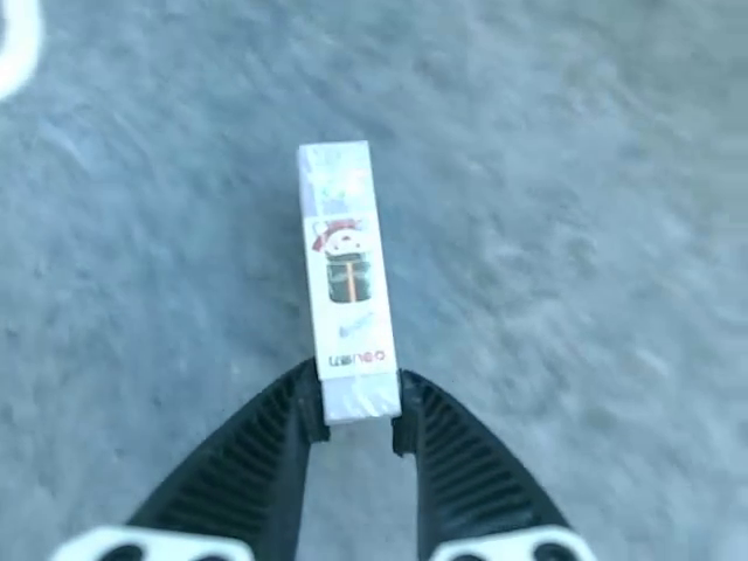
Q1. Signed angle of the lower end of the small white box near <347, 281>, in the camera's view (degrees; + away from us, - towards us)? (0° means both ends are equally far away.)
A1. -1

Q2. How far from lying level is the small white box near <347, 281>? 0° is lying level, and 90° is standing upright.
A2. 0°

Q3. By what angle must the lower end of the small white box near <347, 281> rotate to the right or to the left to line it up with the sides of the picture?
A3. turn it 7° left

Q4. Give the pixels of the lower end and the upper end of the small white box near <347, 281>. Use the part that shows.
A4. <364, 420> and <329, 142>

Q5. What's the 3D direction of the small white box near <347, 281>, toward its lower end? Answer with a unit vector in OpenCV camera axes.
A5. x=0.13, y=0.99, z=-0.01

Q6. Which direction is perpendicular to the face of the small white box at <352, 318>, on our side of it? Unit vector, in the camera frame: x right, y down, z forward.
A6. x=0.02, y=0.00, z=-1.00

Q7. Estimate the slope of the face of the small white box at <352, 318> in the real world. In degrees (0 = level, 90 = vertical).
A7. 4°

